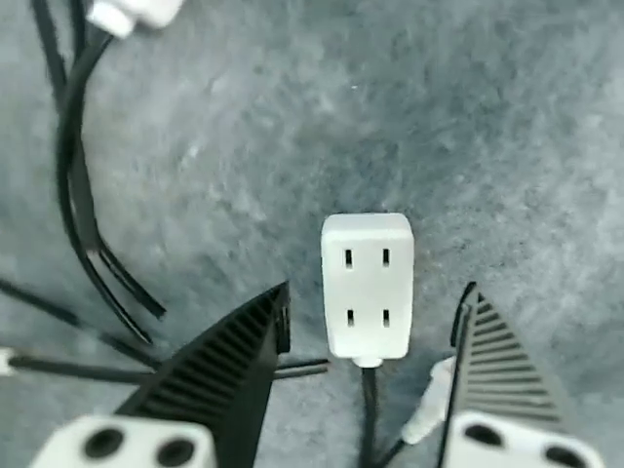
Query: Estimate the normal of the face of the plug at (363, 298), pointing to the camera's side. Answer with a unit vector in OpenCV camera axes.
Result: x=-0.11, y=0.31, z=-0.94
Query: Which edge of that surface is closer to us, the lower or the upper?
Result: upper
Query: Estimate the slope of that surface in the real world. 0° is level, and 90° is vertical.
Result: 2 deg
